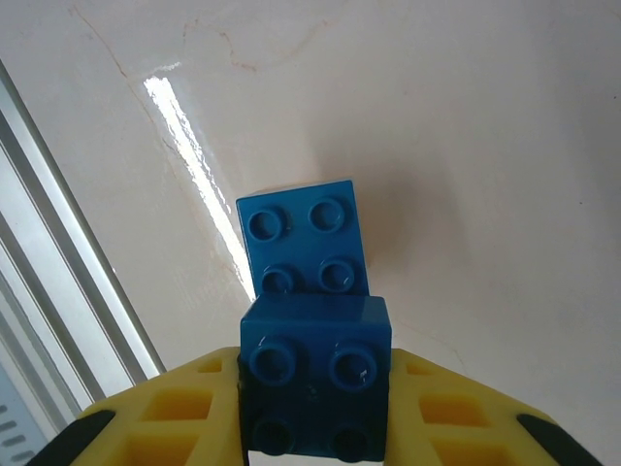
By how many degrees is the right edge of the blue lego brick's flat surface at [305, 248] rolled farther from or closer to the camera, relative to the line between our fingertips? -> 10° closer
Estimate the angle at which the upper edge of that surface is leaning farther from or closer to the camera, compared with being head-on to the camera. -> 5° closer
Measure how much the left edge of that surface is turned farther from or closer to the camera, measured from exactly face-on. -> 11° farther
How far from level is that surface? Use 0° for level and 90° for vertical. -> 9°
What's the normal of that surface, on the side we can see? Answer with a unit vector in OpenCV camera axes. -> [-0.18, 0.05, -0.98]
